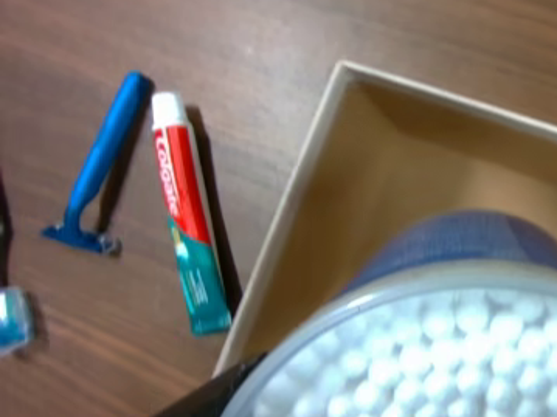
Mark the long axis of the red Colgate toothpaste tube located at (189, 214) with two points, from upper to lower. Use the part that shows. (168, 93) and (210, 333)
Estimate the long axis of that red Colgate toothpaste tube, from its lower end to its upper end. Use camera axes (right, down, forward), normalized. x=-0.18, y=-0.98, z=0.13
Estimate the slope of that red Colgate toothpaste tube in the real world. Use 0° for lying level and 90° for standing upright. 4°
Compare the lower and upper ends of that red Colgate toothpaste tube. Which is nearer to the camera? the lower end
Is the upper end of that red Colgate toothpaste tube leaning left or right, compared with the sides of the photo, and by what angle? 10° left
